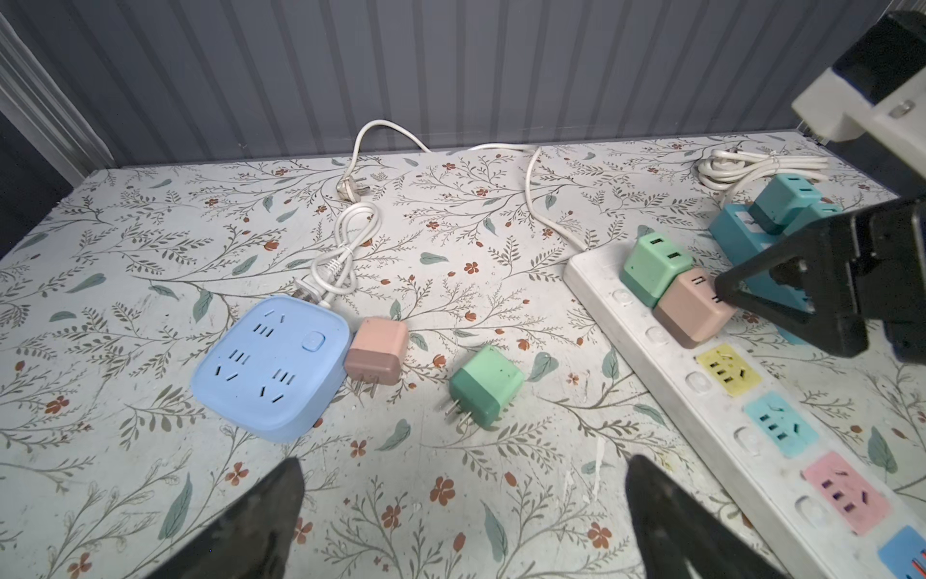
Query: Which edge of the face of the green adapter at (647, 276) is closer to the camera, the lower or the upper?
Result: the upper edge
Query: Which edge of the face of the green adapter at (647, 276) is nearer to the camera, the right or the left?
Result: the right edge
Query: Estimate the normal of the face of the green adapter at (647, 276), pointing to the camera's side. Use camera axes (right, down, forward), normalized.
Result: [-0.91, 0.31, -0.27]
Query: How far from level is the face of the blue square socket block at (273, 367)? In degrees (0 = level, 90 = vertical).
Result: 1 deg
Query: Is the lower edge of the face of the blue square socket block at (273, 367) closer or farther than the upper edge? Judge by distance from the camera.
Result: closer
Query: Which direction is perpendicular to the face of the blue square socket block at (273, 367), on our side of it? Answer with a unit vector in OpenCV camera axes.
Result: [0.02, -0.65, -0.76]
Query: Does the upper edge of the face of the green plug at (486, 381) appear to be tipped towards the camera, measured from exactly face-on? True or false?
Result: false
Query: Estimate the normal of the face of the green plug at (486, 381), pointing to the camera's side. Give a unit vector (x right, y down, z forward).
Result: [0.02, -0.65, -0.76]
